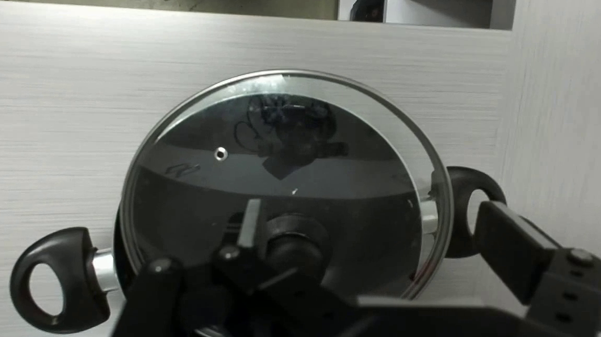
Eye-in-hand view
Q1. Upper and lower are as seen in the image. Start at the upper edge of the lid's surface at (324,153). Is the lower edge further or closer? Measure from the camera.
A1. further

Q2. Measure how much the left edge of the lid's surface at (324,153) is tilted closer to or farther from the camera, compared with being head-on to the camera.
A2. 8 degrees closer to the camera

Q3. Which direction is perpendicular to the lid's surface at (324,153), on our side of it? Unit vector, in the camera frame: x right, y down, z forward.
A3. [0.08, 0.26, -0.96]

